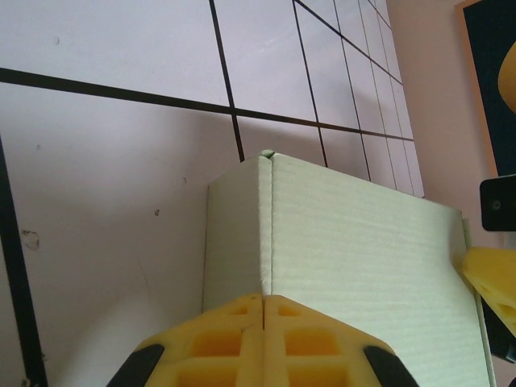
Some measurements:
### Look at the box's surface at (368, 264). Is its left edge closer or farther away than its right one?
closer

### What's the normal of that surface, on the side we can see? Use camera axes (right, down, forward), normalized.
(0.60, -0.19, -0.78)

